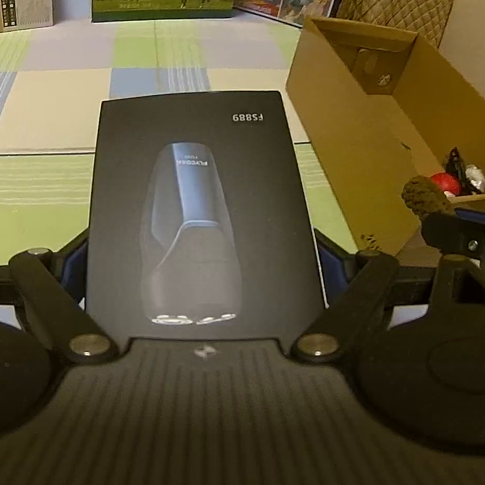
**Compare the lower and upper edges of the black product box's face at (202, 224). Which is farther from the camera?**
Upper.

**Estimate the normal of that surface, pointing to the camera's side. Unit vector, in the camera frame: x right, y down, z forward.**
(0.08, -0.32, -0.94)

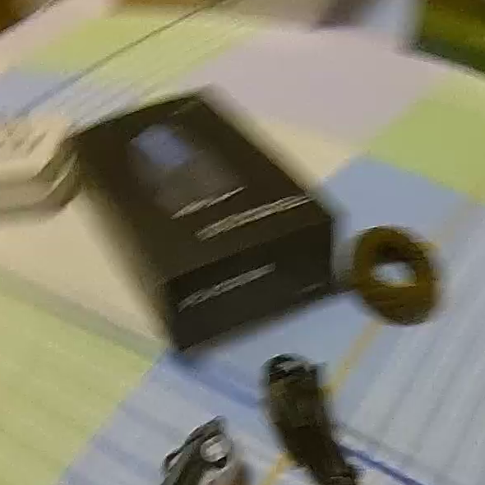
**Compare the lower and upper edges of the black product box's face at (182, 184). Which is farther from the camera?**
Upper.

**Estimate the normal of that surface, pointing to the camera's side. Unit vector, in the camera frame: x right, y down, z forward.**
(-0.02, -0.72, -0.69)

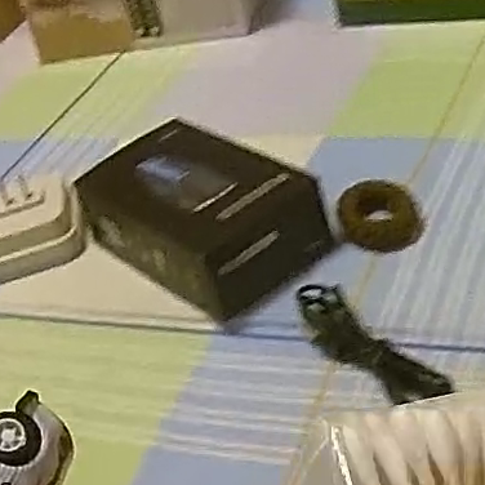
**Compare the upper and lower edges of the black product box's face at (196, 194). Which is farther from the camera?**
Upper.

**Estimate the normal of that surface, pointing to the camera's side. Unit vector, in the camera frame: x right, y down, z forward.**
(-0.23, -0.77, -0.59)

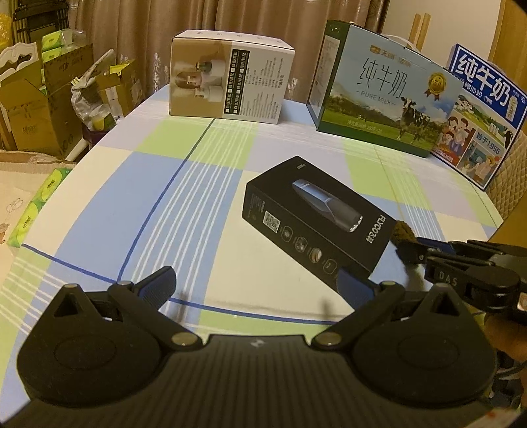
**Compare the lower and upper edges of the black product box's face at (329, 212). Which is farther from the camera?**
Upper.

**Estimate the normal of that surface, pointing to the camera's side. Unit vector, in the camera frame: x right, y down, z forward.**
(0.17, -0.67, -0.72)

